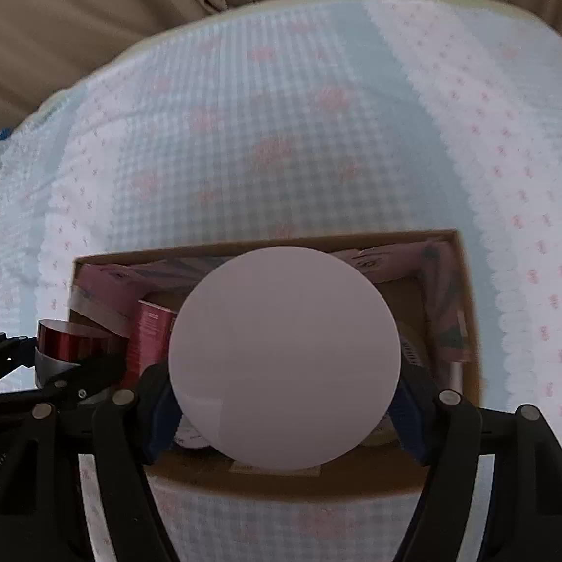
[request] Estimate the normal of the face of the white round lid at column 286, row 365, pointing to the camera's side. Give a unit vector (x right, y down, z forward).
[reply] (-0.06, -0.23, -0.97)
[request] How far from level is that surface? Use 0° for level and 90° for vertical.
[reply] 9°.
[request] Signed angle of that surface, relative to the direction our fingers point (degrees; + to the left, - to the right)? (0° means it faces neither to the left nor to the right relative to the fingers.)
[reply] 3
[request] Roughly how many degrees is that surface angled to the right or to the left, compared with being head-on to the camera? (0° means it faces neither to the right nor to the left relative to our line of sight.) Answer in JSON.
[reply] {"direction": "left", "degrees": 2}
